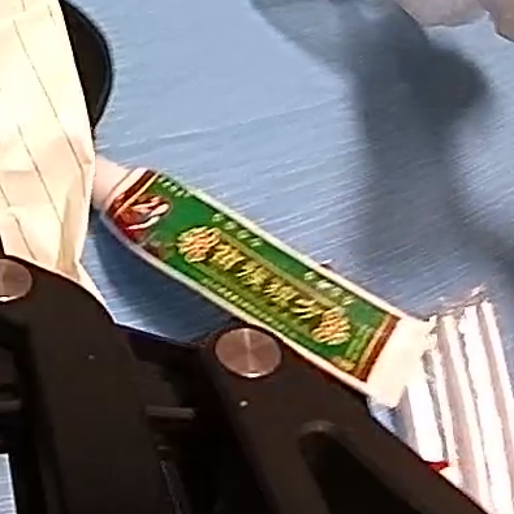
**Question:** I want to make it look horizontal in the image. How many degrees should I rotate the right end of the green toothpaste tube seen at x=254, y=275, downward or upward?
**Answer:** turn it upward by 31°

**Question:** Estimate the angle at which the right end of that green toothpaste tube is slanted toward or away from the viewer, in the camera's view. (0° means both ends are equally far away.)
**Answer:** toward the viewer by 1°

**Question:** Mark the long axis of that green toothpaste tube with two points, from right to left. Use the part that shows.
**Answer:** x=418, y=371 and x=88, y=174

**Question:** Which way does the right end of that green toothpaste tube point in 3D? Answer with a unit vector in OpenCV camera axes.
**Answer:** (0.85, 0.52, -0.02)

